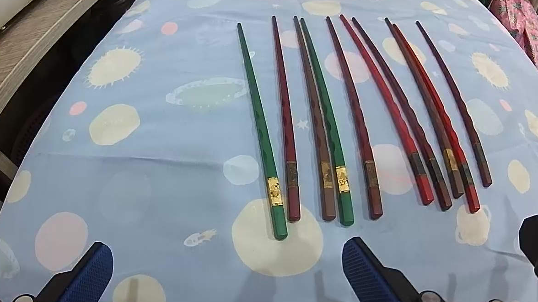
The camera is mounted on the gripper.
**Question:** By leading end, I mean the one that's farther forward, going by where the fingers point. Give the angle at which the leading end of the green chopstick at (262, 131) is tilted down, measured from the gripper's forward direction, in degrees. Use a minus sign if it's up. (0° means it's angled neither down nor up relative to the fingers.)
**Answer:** -40

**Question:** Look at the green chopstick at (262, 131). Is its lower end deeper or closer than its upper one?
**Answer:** Closer

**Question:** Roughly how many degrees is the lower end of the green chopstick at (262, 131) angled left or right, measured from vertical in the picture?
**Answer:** 11 degrees right

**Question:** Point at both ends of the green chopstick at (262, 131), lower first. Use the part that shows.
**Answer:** (282, 239) and (238, 23)

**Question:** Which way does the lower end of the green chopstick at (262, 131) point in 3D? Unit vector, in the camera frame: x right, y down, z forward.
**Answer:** (0.16, 0.80, -0.58)

